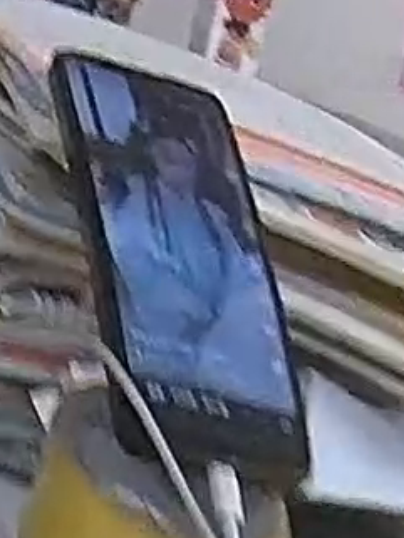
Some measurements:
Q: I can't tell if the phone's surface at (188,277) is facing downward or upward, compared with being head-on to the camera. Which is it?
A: Up.
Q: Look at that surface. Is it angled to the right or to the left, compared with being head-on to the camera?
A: Right.
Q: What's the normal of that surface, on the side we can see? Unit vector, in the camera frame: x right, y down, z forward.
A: [0.46, -0.58, -0.67]
